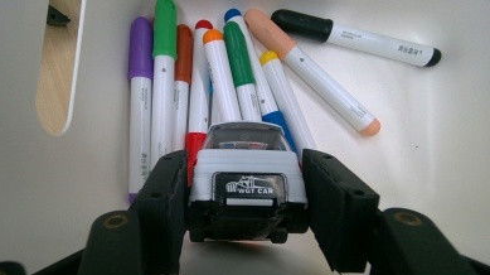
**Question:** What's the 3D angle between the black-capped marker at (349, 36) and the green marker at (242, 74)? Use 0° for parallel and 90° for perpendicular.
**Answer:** 66 degrees

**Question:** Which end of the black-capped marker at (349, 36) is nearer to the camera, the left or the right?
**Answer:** Left

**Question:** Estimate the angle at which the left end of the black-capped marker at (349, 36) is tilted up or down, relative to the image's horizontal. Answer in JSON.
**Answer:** {"direction": "up", "degrees": 15}

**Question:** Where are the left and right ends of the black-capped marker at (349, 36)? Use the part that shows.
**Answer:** (271, 16) and (439, 60)

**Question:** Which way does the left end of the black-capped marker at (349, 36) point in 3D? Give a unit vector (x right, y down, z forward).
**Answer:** x=-0.97, y=-0.22, z=-0.13

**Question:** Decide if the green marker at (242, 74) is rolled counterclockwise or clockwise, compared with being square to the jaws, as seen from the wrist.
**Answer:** Counterclockwise

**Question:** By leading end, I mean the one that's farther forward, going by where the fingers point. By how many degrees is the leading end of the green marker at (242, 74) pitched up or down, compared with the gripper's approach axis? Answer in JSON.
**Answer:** {"direction": "up", "degrees": 65}

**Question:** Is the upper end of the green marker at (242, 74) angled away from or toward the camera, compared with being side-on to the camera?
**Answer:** Away

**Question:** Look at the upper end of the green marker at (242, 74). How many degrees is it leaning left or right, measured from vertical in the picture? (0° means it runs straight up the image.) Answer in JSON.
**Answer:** {"direction": "left", "degrees": 13}

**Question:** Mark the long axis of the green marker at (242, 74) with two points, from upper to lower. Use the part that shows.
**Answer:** (230, 21) and (253, 122)

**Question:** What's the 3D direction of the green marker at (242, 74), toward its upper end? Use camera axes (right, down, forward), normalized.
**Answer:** x=-0.21, y=-0.97, z=0.15

